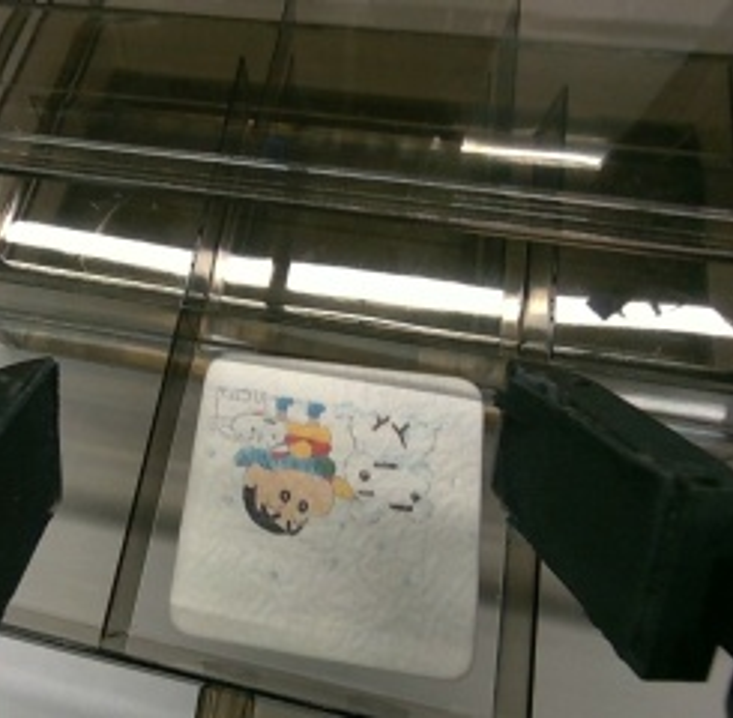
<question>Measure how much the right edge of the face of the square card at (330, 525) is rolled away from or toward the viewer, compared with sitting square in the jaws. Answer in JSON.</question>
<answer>{"direction": "toward", "degrees": 7}</answer>
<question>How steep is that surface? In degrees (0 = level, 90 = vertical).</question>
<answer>6°</answer>
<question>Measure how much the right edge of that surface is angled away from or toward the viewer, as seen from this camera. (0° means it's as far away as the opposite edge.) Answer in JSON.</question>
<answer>{"direction": "away", "degrees": 2}</answer>
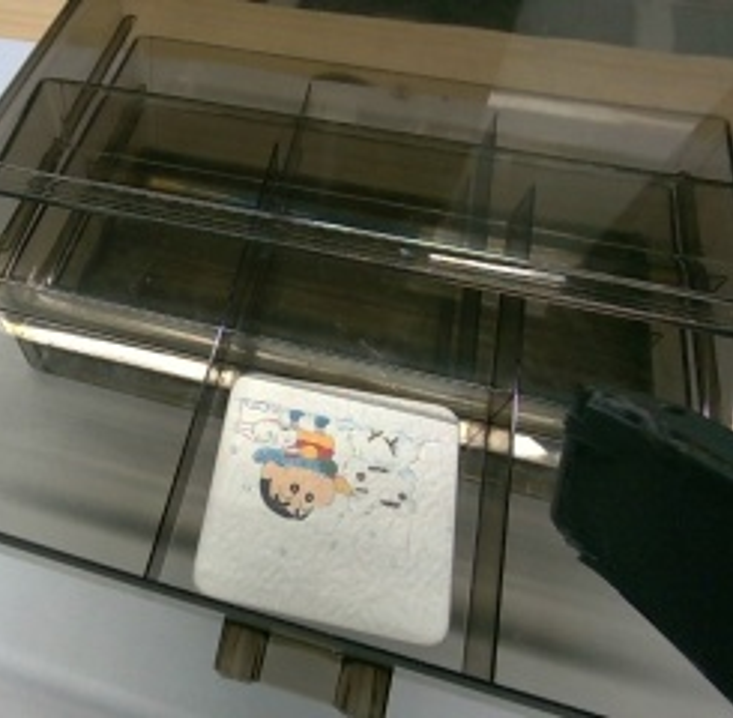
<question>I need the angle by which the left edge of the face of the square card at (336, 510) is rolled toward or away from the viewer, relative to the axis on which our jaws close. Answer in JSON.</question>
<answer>{"direction": "away", "degrees": 6}</answer>
